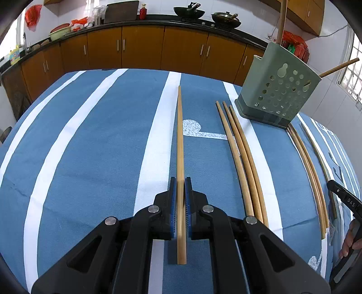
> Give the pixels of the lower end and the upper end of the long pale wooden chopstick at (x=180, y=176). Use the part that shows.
(x=181, y=264) and (x=179, y=85)
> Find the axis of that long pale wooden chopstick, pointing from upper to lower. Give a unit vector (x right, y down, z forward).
(0.01, 0.77, -0.64)
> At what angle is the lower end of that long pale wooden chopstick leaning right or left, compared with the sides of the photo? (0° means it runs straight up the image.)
Right by 1 deg
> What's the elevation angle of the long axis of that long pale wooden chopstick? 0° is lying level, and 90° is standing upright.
1 deg
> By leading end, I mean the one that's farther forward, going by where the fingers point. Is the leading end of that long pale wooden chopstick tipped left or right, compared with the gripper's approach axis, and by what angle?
Left by 1 deg
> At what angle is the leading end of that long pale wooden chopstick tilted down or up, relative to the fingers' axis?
Up by 35 deg
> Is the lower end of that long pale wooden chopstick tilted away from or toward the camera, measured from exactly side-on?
Toward
